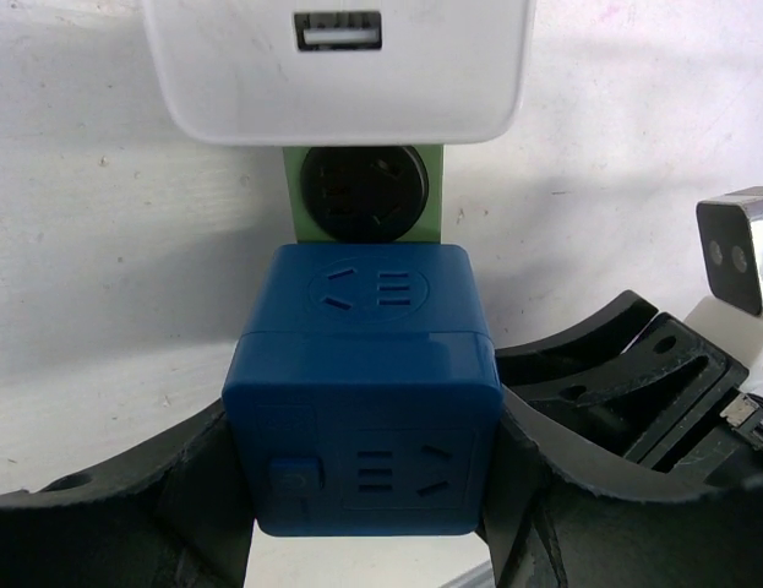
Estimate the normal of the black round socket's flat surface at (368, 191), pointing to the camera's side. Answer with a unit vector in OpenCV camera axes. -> x=0.03, y=0.55, z=-0.83
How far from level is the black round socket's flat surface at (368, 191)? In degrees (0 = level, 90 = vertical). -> 27°
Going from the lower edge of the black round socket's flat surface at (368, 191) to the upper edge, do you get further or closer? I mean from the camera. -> closer
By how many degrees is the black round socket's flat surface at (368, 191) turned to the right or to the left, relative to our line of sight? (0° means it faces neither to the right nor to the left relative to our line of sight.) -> 0°
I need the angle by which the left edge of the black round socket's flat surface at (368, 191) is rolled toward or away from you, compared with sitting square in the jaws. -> 3° toward
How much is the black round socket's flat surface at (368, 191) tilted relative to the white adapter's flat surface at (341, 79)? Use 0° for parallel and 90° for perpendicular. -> 4°
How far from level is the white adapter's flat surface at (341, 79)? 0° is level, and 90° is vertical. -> 26°
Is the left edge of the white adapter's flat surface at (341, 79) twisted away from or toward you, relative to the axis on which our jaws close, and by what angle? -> 4° toward
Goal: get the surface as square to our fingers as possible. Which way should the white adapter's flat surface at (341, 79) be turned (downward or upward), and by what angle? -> turn it 18° down
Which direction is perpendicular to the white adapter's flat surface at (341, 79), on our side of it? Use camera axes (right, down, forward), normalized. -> x=0.04, y=0.49, z=-0.87
